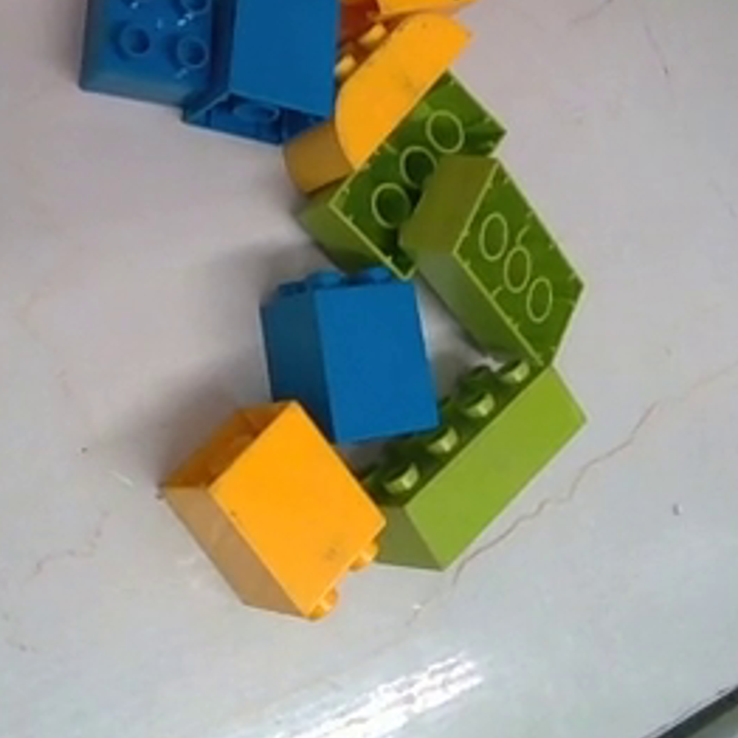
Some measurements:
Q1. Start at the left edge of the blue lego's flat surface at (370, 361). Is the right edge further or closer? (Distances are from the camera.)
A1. further

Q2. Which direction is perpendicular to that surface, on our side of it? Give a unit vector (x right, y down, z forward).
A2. (0.52, -0.08, -0.85)

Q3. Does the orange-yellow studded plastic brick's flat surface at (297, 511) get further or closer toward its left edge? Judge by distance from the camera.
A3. closer

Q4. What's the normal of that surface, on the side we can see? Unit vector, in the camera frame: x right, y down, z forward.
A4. (0.51, -0.06, -0.86)

